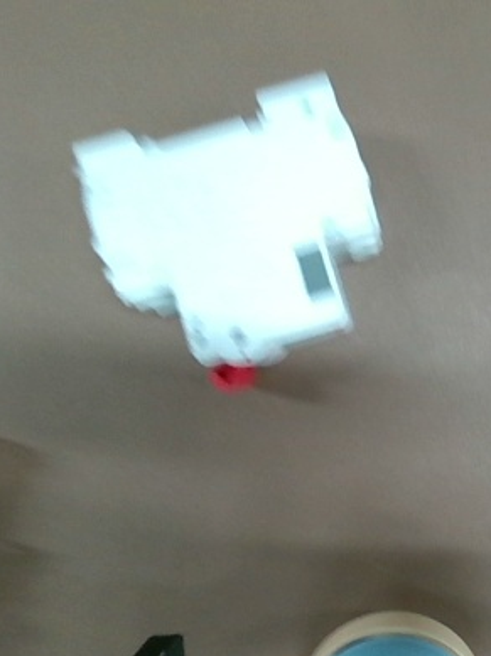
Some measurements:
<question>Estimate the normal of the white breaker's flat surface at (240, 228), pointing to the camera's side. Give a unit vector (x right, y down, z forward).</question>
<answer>[-0.21, -0.04, -0.98]</answer>
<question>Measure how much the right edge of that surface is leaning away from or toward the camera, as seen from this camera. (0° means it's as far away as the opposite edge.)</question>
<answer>13 degrees toward the camera</answer>
